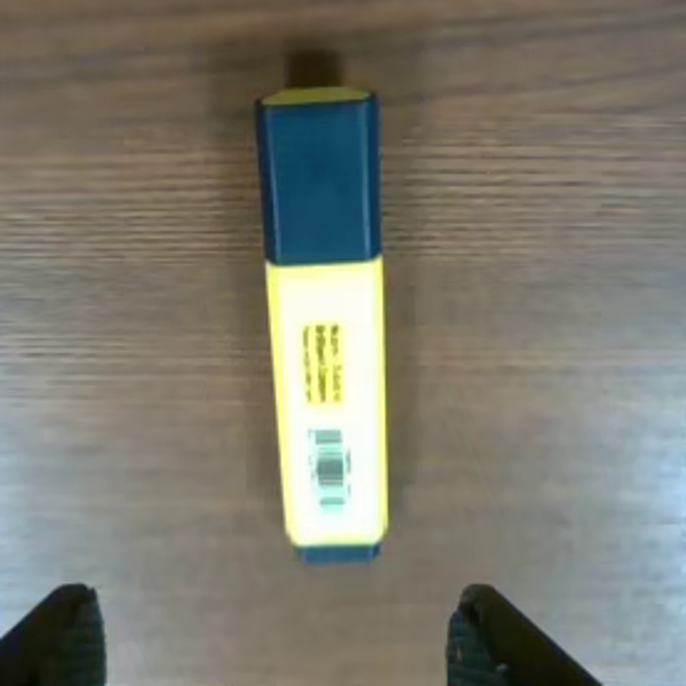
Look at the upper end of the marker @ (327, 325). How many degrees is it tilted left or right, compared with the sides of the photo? left by 2 deg
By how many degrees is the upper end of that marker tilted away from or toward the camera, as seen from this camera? toward by 25 deg
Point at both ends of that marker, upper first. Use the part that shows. (318, 87) and (336, 561)
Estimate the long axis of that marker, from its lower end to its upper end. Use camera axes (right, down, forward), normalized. (-0.03, -0.91, -0.41)
